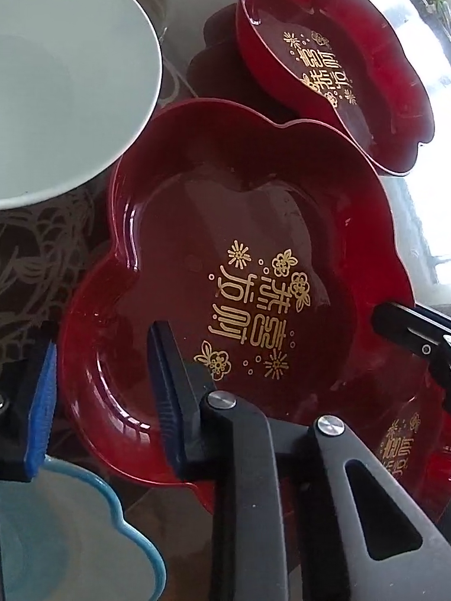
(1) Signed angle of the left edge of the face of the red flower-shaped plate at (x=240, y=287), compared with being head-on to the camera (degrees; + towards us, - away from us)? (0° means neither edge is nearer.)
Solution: 30
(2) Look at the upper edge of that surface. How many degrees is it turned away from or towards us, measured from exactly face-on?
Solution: Away by 3°.
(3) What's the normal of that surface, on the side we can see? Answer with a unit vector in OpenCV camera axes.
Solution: x=0.47, y=-0.01, z=-0.88
